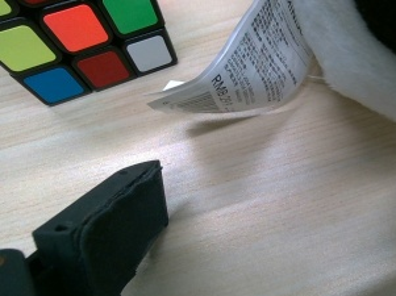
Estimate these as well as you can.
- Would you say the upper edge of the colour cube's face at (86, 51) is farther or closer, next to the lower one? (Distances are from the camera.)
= closer
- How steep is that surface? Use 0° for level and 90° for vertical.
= 90 degrees
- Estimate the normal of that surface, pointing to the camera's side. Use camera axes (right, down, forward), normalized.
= x=0.32, y=0.80, z=-0.52
